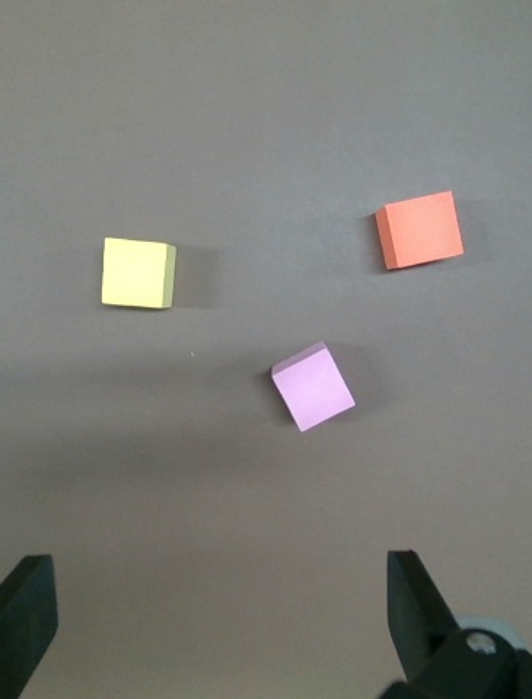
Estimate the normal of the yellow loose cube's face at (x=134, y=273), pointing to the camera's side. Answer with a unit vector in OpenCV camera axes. [-0.04, 0.13, -0.99]
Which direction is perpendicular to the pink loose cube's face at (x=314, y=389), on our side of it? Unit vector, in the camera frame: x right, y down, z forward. [-0.03, 0.12, -0.99]
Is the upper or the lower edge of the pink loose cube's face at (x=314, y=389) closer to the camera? Upper
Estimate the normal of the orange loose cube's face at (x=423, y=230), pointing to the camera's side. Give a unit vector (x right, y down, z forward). [-0.04, 0.11, -0.99]
